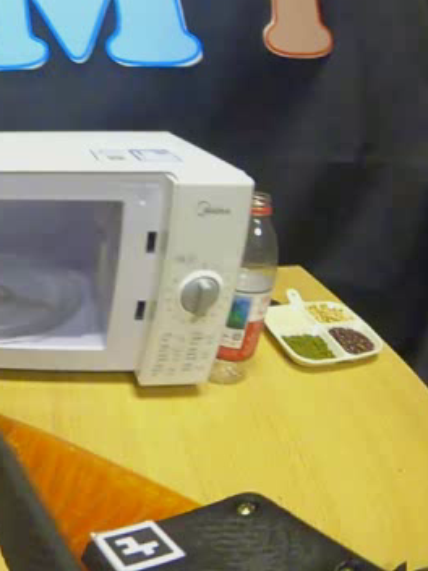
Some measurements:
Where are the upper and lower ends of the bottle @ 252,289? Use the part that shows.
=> 267,191 and 224,385
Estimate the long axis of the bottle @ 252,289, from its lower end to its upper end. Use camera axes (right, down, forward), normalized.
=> (0.16, -0.94, -0.30)
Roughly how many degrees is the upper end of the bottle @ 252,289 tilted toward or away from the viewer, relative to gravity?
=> Away by 8°
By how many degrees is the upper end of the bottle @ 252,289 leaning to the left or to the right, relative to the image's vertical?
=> Right by 12°
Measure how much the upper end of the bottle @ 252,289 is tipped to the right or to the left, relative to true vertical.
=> Left by 1°
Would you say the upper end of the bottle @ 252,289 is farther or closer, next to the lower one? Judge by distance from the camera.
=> Closer
